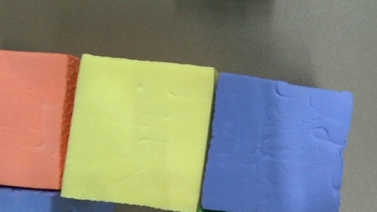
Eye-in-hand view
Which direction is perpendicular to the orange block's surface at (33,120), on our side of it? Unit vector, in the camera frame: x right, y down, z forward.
x=-0.19, y=-0.08, z=-0.98
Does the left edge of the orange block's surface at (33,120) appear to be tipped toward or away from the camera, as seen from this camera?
away from the camera
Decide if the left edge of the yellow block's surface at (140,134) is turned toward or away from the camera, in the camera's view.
away from the camera
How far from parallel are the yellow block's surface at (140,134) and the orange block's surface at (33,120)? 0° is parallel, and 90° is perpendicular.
1°
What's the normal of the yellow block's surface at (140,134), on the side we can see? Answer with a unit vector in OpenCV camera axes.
x=-0.21, y=-0.09, z=-0.97
